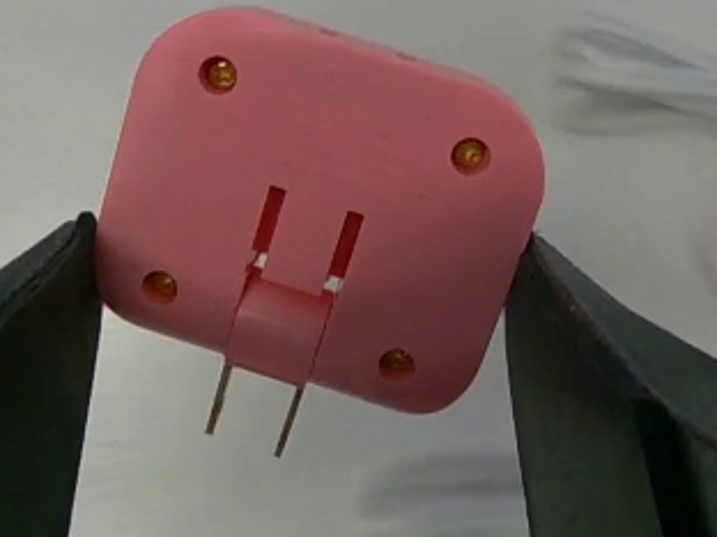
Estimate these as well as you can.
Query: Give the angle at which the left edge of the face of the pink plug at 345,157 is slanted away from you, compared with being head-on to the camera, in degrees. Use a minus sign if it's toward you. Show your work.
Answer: Normal (right, down, forward): [-0.06, 0.34, -0.94]
Result: 4
